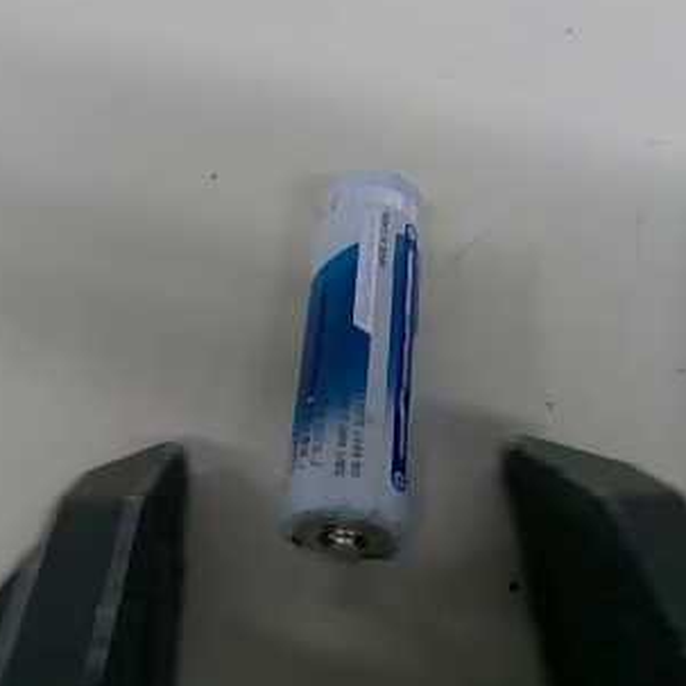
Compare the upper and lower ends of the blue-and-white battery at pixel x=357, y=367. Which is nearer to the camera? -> Lower.
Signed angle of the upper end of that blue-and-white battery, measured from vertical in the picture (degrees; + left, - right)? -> -4
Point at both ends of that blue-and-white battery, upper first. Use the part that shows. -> x=371, y=172 and x=342, y=557
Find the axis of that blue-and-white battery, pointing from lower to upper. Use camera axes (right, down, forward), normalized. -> [0.07, -0.78, 0.63]
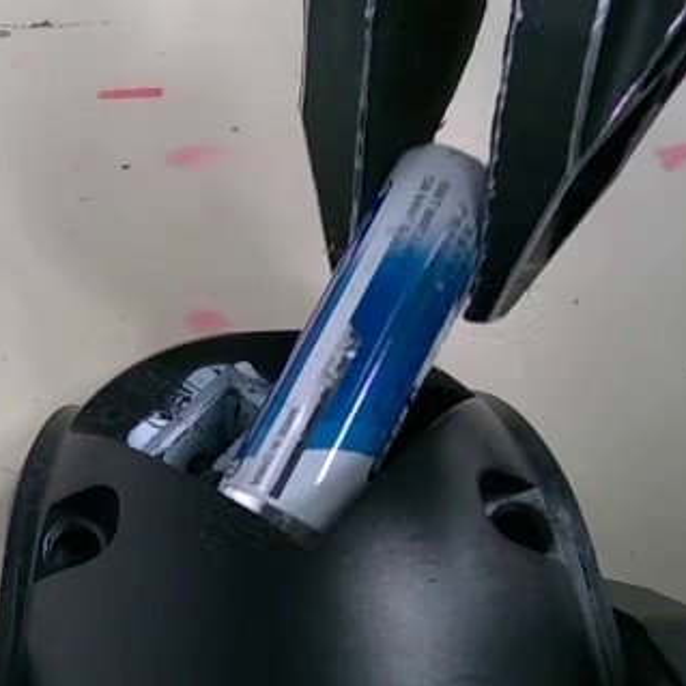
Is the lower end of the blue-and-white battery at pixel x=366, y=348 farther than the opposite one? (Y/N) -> N
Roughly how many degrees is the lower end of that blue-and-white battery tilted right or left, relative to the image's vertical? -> Left by 28°.
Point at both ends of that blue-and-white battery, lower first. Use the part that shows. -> x=274, y=520 and x=468, y=156
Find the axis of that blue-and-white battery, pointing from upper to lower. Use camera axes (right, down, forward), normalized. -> [-0.45, 0.85, -0.28]
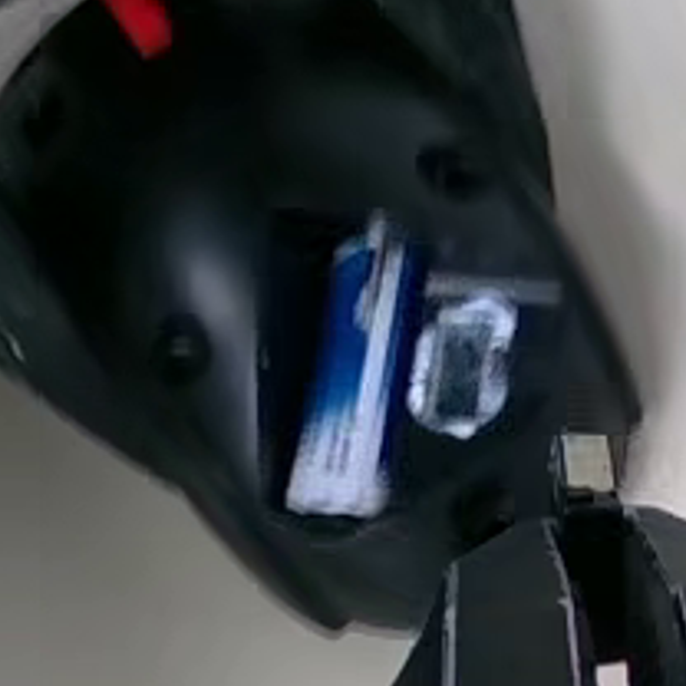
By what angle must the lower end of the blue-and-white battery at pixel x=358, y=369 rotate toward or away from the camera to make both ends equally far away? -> Turn it away from the camera by 7°.
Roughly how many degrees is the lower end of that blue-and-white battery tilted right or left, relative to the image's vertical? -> Left by 11°.
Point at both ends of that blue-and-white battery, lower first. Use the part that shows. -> x=329, y=519 and x=387, y=217
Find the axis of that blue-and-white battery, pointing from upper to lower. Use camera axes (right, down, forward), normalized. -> [-0.19, 0.97, -0.14]
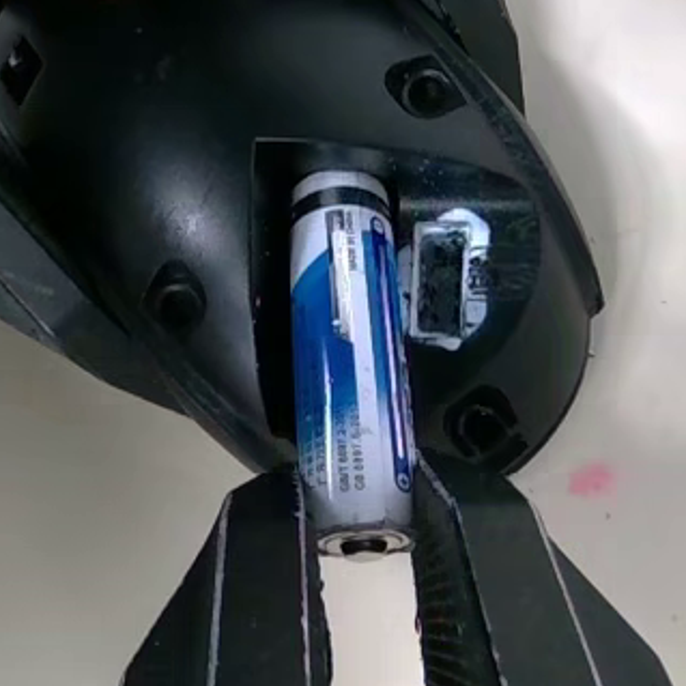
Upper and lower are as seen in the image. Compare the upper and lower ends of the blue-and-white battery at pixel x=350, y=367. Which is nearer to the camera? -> Lower.
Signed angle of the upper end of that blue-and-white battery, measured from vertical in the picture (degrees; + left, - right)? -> 2
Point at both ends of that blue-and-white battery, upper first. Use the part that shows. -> x=343, y=170 and x=356, y=558
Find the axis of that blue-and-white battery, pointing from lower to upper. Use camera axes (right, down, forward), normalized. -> [-0.03, -0.88, 0.47]
